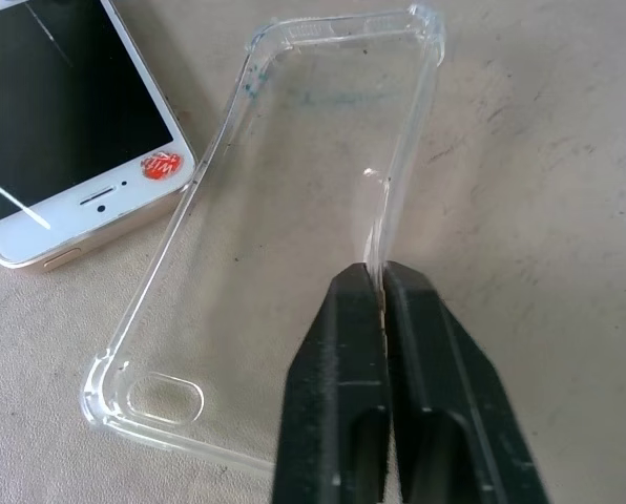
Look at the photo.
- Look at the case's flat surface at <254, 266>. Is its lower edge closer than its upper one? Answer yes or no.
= Yes
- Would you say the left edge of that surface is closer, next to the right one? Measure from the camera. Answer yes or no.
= No
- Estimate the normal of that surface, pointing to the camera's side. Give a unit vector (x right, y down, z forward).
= (-0.11, -0.39, -0.91)
